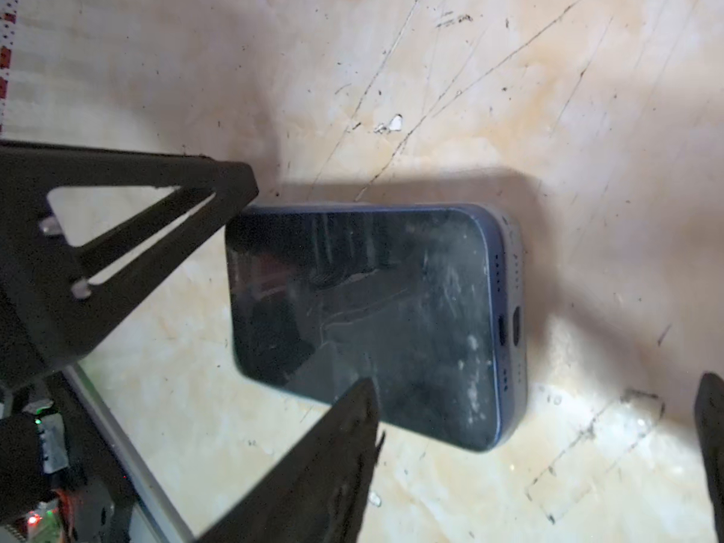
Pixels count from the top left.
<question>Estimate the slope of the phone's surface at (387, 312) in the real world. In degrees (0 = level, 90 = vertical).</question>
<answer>2°</answer>
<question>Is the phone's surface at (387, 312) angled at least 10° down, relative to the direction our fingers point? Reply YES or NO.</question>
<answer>NO</answer>
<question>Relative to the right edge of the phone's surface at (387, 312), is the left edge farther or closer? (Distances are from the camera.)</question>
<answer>Farther</answer>
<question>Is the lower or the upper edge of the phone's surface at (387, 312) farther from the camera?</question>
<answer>The lower edge</answer>
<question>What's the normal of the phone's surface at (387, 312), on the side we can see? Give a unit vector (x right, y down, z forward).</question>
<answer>[-0.74, 0.19, -0.64]</answer>
